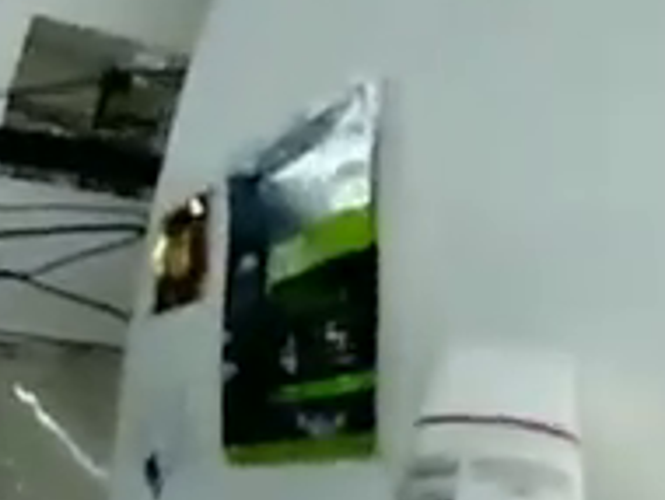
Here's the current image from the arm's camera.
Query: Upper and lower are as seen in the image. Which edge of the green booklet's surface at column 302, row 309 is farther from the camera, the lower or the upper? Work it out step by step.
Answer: Normal (right, down, forward): (-0.80, -0.18, -0.58)
Result: upper
